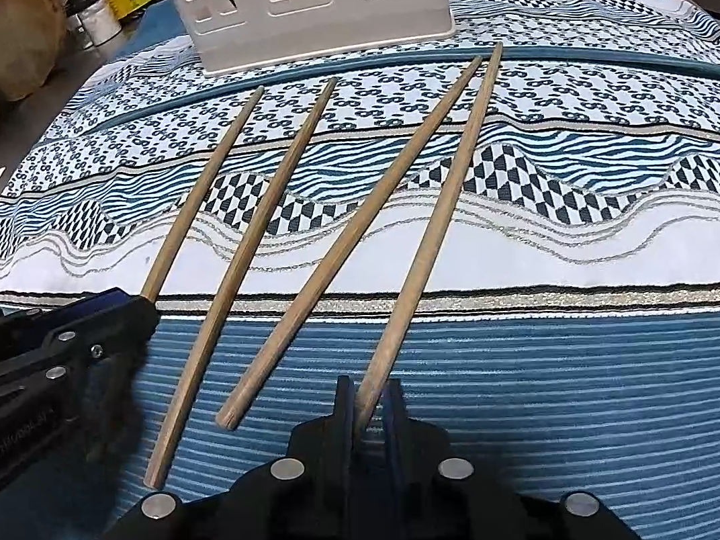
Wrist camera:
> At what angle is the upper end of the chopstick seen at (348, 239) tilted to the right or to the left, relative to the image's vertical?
35 degrees right.
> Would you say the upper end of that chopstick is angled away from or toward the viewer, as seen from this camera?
Away.
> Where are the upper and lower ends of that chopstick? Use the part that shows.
(480, 57) and (222, 426)
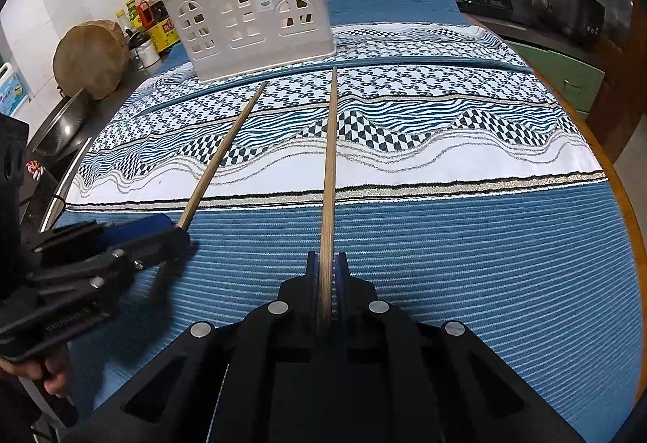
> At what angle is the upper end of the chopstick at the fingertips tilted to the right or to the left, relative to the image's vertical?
2 degrees right.
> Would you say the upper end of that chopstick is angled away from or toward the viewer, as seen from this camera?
Away.
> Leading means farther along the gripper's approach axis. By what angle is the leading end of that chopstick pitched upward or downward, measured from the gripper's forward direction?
40 degrees up.
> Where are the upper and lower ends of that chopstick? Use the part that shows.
(333, 66) and (322, 334)
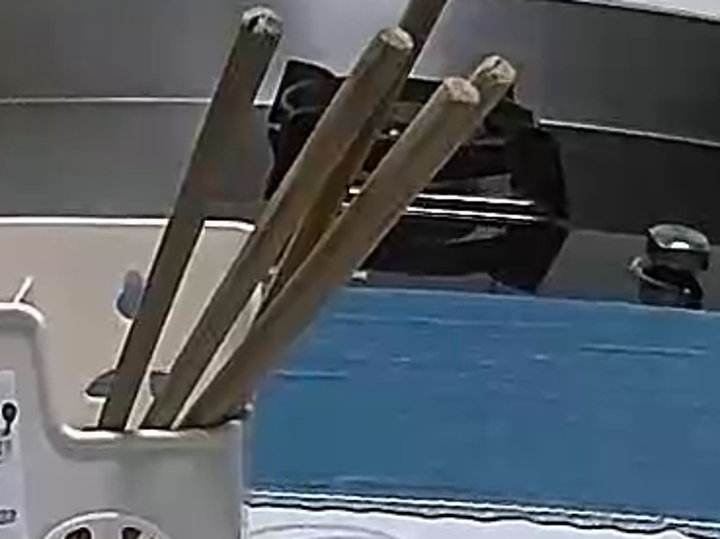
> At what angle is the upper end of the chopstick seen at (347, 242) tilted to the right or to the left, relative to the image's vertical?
39 degrees right.
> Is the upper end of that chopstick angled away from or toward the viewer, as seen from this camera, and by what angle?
39 degrees toward.
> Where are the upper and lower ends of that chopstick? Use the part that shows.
(501, 57) and (194, 430)
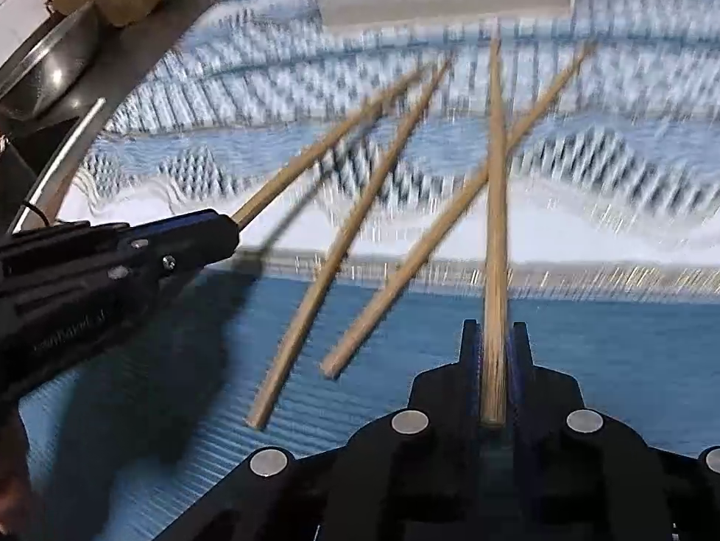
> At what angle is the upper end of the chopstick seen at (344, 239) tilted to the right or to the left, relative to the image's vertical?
28 degrees right.
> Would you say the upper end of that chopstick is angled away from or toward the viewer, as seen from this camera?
Away.
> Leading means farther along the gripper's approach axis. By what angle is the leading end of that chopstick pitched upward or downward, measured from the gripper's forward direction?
41 degrees up.
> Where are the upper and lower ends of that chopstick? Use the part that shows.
(450, 57) and (254, 428)
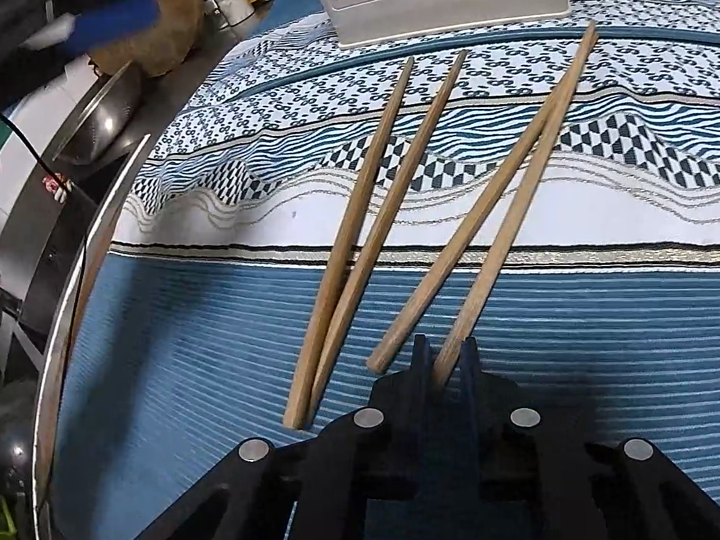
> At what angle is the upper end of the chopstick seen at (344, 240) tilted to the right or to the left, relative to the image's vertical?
18 degrees right.
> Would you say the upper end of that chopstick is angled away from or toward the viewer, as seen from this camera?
Away.
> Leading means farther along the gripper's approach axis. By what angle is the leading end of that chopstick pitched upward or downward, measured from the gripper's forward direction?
47 degrees up.
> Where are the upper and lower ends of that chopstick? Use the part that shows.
(414, 58) and (292, 428)
